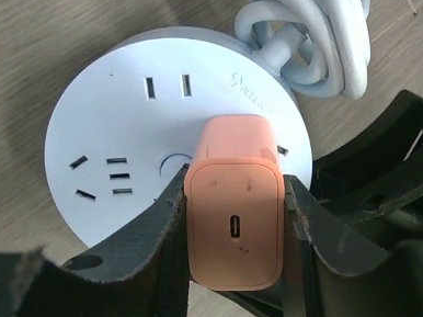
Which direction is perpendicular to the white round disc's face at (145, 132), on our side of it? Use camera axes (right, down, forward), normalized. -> x=-0.02, y=0.36, z=-0.93
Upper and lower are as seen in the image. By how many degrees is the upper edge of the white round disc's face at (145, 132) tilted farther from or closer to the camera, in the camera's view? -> 18° closer to the camera
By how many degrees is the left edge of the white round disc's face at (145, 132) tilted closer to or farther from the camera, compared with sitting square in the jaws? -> 3° closer to the camera
